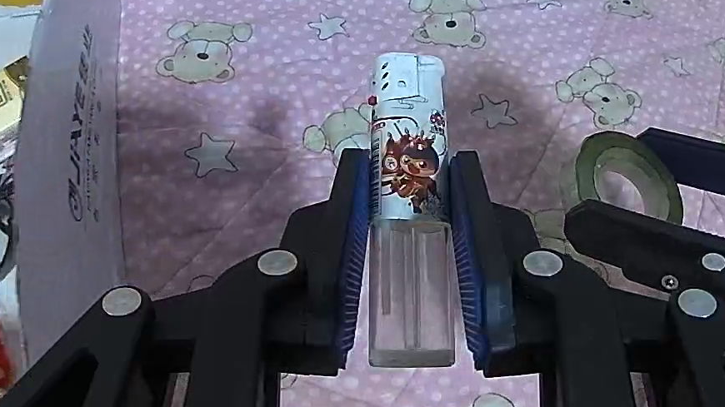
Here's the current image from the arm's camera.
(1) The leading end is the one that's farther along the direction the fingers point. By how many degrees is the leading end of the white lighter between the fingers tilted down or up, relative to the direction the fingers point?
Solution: 50 deg up
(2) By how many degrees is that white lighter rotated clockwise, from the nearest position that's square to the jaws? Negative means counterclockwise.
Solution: -2
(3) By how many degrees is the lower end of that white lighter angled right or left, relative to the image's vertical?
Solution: 2 deg right
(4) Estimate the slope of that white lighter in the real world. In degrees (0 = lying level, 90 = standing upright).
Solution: 20 deg
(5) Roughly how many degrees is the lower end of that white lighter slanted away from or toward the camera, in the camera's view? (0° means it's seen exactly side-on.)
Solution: 5 deg toward
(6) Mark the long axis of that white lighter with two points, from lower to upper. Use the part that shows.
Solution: (x=415, y=367) and (x=407, y=52)
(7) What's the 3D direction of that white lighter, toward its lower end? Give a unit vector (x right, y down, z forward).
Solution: [0.00, 1.00, -0.09]
